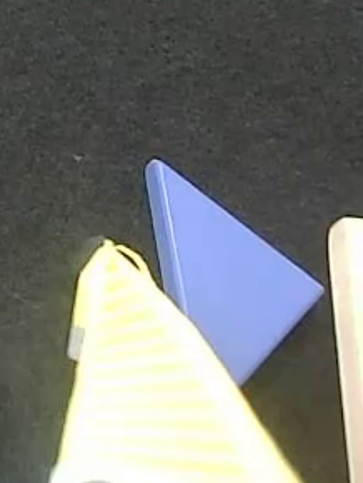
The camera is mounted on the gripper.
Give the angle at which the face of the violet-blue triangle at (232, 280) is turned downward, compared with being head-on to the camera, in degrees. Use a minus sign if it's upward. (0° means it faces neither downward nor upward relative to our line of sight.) -25
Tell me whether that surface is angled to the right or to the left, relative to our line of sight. Right.
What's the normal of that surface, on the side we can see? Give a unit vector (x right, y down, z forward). [0.33, -0.44, -0.84]
